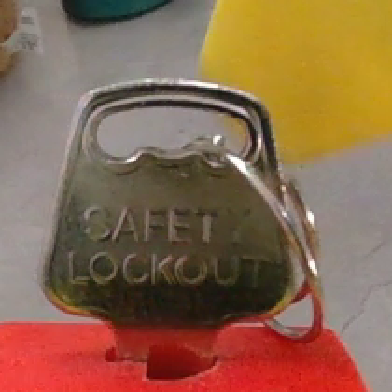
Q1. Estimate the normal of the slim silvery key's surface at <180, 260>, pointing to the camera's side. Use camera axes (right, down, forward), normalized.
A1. [-0.04, -0.23, -0.97]

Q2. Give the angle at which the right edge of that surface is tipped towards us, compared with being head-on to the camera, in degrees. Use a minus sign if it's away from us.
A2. 4

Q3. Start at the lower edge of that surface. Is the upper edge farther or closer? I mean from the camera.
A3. Farther.

